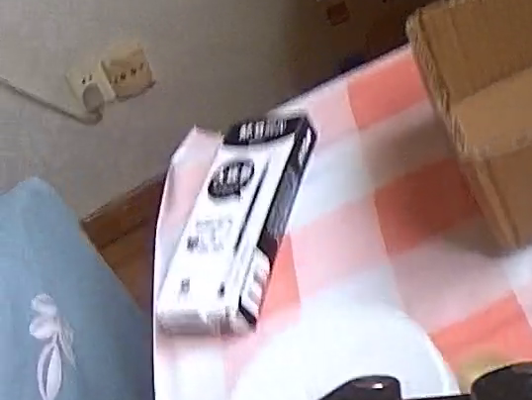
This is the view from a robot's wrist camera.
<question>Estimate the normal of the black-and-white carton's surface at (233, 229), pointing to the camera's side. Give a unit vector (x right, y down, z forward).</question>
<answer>(-0.45, -0.67, -0.60)</answer>
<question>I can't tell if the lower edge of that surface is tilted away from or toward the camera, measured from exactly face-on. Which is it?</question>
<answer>toward</answer>
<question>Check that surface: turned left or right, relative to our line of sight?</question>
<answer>left</answer>
